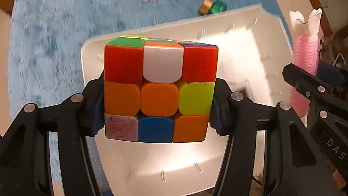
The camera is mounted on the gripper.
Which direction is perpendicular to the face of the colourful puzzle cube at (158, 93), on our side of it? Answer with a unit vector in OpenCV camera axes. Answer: [0.15, 0.40, -0.90]
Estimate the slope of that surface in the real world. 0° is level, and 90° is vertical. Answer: 22°
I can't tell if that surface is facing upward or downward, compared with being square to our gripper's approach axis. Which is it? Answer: upward
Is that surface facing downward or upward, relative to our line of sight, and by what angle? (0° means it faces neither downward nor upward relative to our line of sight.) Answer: downward by 22°
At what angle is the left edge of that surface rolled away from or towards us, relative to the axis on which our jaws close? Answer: towards us by 2°
